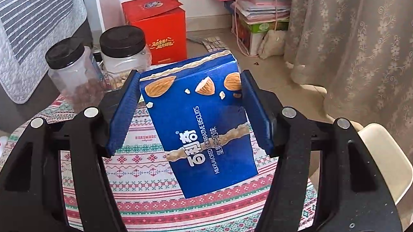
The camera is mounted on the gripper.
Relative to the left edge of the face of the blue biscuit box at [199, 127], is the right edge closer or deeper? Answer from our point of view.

deeper

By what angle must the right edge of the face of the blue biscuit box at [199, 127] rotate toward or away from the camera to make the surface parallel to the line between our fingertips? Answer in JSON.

{"turn": "toward", "degrees": 8}

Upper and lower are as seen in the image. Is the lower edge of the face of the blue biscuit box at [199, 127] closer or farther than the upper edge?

farther

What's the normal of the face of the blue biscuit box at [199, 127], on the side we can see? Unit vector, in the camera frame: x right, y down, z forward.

[0.21, 0.35, -0.91]

